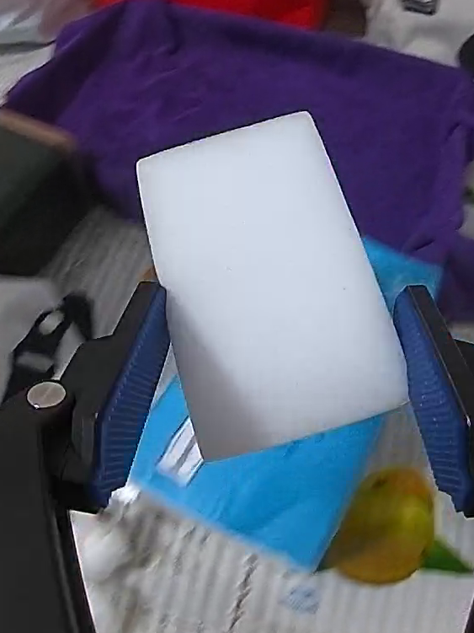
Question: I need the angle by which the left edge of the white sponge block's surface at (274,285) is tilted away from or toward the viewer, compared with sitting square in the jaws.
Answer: Away by 5°.

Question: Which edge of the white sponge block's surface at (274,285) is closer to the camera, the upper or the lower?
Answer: Lower.

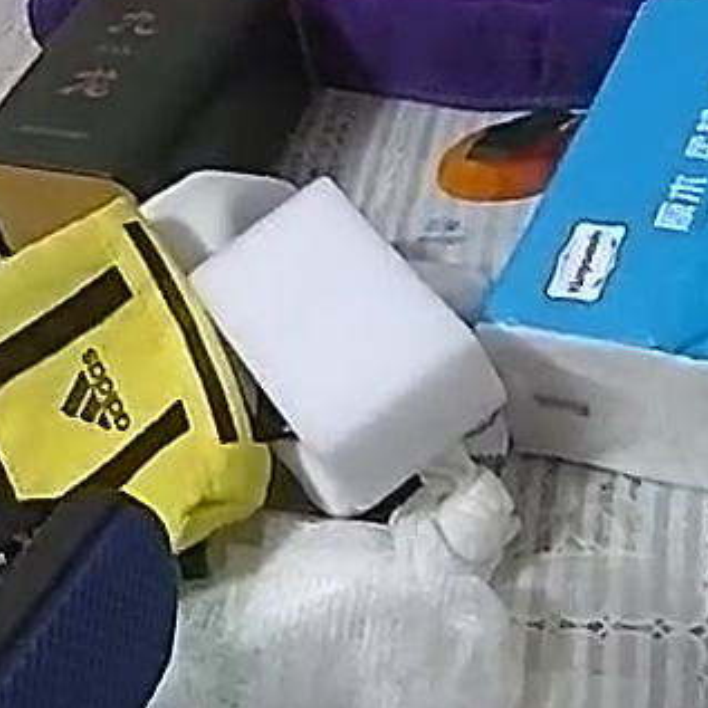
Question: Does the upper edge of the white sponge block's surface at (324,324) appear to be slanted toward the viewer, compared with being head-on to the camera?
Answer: No.

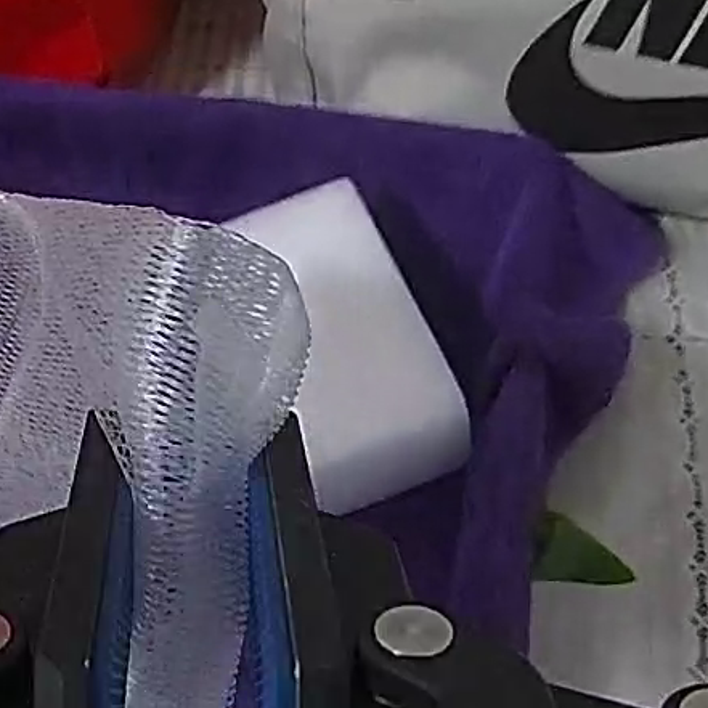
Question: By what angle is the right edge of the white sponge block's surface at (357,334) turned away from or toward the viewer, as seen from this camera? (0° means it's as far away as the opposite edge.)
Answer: Toward by 6°.

